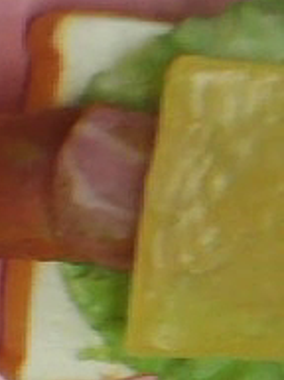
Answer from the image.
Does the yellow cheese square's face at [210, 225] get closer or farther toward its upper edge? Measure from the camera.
closer

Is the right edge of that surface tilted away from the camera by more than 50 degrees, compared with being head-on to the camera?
no

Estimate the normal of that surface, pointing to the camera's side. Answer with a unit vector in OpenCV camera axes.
(0.56, 0.13, -0.82)

